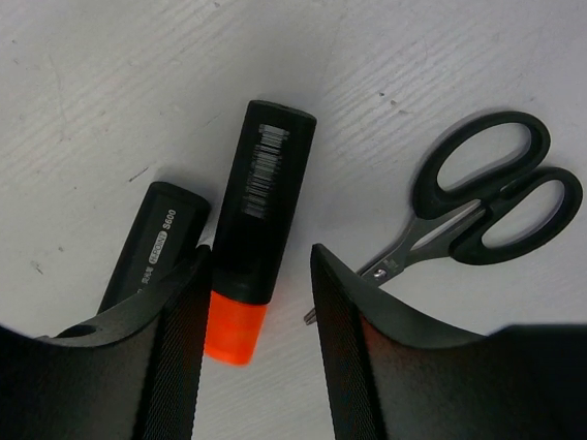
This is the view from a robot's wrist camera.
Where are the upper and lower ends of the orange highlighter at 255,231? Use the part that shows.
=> 283,105 and 225,362
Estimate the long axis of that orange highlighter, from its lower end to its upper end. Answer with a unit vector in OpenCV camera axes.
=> [0.23, -0.93, -0.29]
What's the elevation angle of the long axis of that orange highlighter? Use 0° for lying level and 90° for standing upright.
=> 7 deg
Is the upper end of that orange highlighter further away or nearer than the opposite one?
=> nearer
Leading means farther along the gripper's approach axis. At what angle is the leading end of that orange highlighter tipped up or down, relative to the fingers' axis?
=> up by 55 deg
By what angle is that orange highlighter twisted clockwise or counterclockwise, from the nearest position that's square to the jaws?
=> clockwise by 15 deg
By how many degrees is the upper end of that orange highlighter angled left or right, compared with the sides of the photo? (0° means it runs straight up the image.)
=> right by 13 deg
